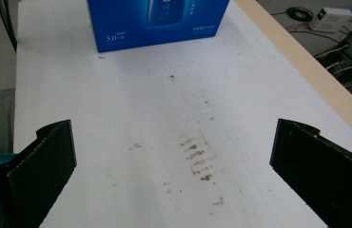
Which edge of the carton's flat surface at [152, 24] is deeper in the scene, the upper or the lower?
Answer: lower
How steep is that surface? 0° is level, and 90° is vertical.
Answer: 90 deg
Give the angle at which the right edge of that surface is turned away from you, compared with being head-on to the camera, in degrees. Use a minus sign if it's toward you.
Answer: 20
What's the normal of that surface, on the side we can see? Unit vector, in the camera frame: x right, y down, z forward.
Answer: x=0.34, y=0.83, z=-0.45
